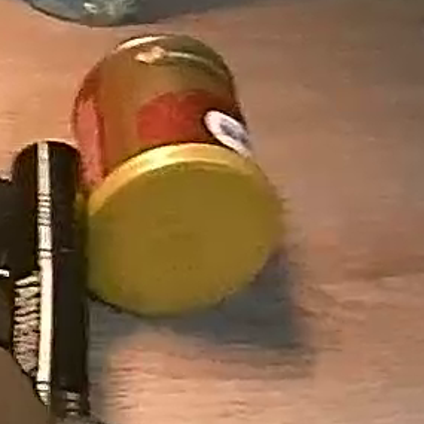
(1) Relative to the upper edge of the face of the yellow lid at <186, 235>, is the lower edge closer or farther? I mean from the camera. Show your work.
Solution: Normal (right, down, forward): [0.19, 0.64, -0.75]
Result: farther
